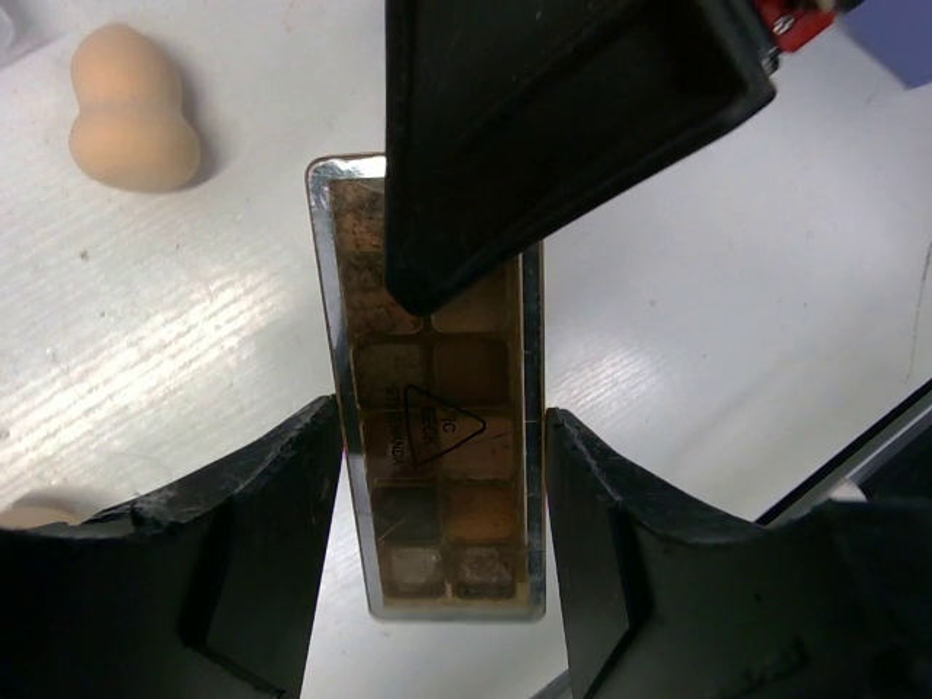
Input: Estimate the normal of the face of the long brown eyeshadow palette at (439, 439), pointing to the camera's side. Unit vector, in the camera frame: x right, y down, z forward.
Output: [-0.04, 0.27, -0.96]
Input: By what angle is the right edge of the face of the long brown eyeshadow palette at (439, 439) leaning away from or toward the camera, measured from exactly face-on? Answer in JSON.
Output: {"direction": "toward", "degrees": 5}
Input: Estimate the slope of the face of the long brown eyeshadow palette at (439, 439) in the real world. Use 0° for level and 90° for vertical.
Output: 20 deg
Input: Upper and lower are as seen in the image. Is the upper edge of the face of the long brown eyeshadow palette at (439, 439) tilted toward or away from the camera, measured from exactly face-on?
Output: toward
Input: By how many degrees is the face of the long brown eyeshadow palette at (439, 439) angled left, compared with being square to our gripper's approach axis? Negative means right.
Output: 2
